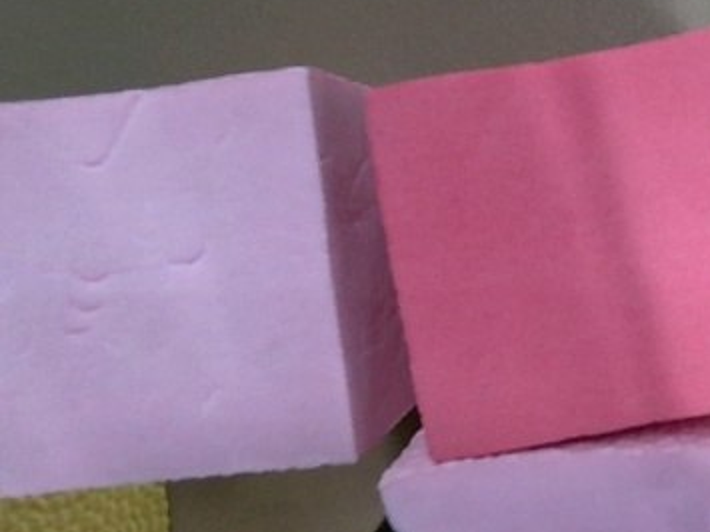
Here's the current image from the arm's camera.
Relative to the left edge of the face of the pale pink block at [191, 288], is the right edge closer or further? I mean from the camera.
Closer
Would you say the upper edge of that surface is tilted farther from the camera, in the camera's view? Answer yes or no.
No
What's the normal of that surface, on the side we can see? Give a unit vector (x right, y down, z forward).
x=-0.34, y=0.13, z=-0.93
